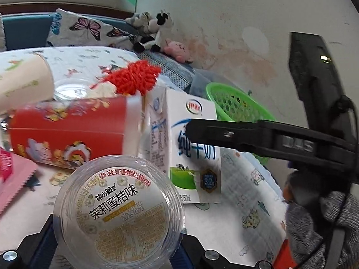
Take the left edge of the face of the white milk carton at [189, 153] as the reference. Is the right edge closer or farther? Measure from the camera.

Farther.

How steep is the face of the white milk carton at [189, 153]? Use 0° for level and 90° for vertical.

35°.

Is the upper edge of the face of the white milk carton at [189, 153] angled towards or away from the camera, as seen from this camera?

Away.

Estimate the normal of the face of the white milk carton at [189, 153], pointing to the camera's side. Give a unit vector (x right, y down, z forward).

(0.54, -0.26, -0.80)

